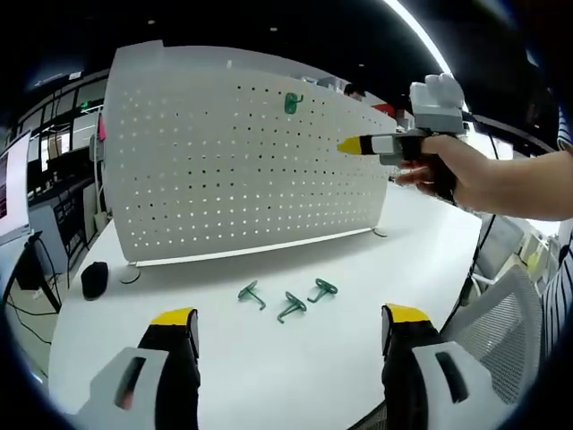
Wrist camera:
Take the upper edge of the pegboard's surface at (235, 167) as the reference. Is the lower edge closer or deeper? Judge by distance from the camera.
deeper
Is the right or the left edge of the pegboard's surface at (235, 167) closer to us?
left
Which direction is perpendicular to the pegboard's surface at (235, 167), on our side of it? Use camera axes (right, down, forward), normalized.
(0.44, 0.36, -0.82)
